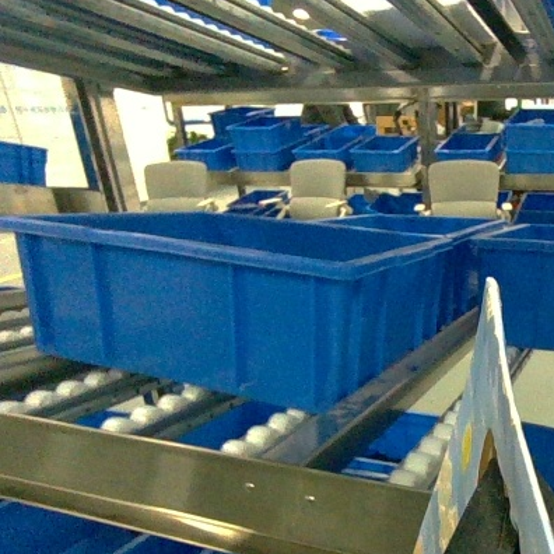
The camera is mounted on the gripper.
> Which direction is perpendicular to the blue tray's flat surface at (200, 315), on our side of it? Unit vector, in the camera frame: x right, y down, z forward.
x=-0.58, y=0.21, z=-0.78
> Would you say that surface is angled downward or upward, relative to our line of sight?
downward
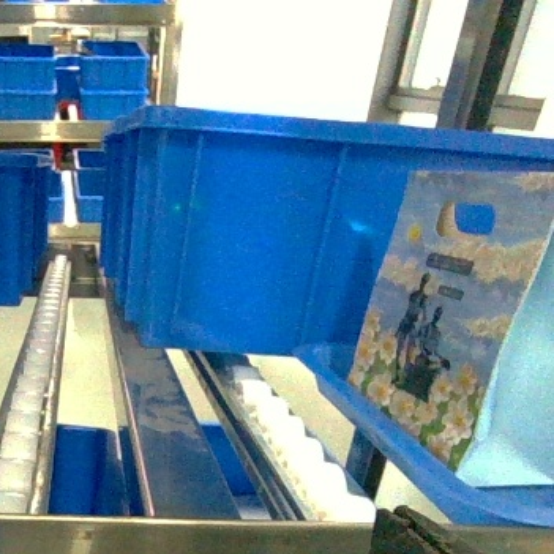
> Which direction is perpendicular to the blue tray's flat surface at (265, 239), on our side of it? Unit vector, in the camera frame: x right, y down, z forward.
x=0.31, y=0.22, z=-0.93
